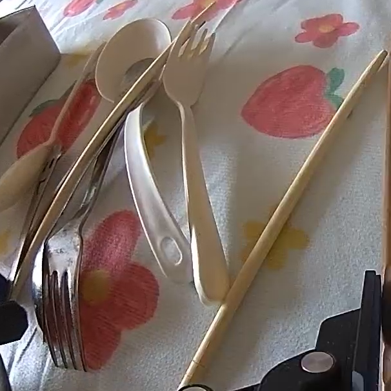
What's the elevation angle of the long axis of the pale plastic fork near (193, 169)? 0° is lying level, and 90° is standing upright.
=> 0°.
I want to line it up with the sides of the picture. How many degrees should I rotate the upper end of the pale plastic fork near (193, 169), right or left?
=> Turn it 7° right.
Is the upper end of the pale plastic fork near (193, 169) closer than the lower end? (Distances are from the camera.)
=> No.
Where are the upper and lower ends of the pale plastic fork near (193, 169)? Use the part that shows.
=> (183, 31) and (218, 304)
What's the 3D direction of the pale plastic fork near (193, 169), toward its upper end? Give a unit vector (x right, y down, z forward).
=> (-0.12, -0.76, 0.64)
